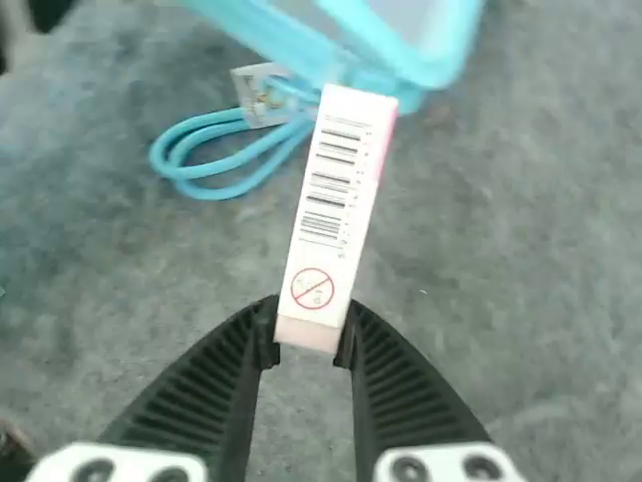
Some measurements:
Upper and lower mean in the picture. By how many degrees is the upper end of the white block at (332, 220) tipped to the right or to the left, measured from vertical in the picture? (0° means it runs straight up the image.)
Right by 14°.

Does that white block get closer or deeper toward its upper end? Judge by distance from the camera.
Closer.

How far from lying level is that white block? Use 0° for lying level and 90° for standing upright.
14°.

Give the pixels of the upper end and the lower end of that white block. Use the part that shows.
(363, 90) and (301, 346)

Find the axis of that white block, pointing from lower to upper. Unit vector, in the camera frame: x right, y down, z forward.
x=0.22, y=-0.94, z=-0.26

